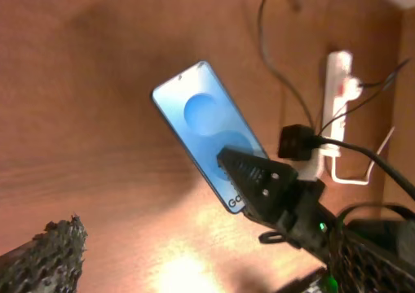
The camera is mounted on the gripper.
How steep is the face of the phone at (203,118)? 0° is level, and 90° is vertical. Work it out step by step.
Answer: Normal (right, down, forward): [0.25, -0.06, -0.97]
Up: [0.58, 0.12, -0.80]
Result: 24 deg
